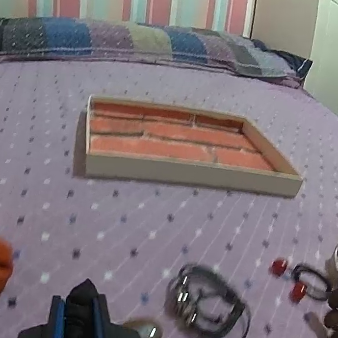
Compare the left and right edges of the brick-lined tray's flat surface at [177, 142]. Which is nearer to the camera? Left.
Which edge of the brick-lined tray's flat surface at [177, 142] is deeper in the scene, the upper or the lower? Upper.
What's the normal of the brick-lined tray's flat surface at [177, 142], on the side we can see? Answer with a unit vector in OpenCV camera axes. [0.21, -0.85, -0.49]
